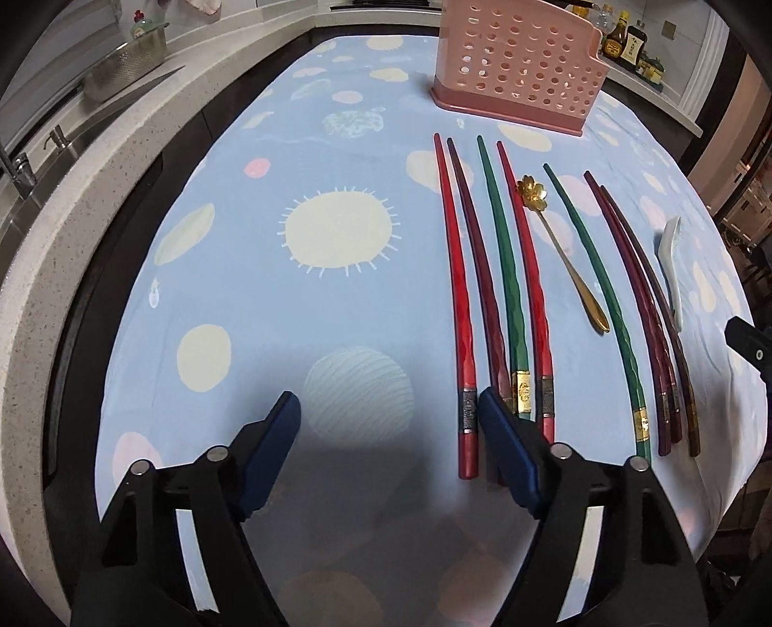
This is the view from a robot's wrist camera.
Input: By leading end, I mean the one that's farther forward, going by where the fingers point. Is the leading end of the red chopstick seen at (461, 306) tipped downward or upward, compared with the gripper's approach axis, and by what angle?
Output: Upward by 49°.
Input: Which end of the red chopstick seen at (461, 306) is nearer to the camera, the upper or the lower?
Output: The lower end.
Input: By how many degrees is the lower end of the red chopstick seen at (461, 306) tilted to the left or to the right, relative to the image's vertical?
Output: To the right by 5°.
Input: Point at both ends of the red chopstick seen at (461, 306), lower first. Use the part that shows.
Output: (468, 480) and (436, 133)
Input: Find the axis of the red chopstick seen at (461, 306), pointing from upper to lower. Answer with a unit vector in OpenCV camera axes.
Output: (-0.03, 0.90, -0.43)
